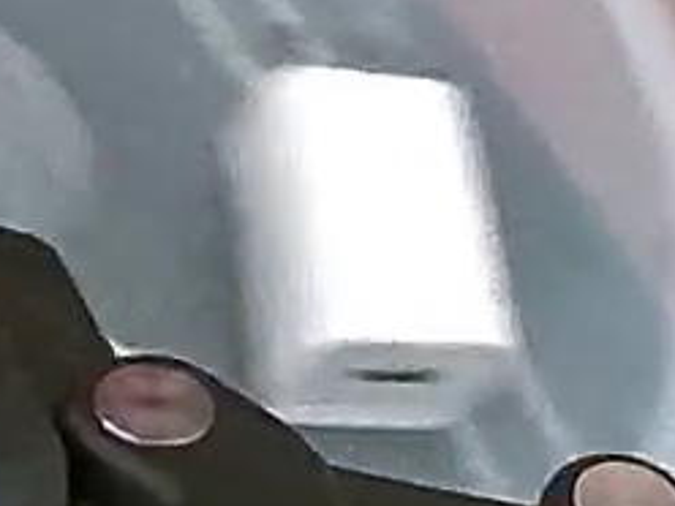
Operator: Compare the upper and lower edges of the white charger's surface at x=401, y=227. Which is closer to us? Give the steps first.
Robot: Normal (right, down, forward): [0.37, -0.53, -0.76]
Result: the lower edge
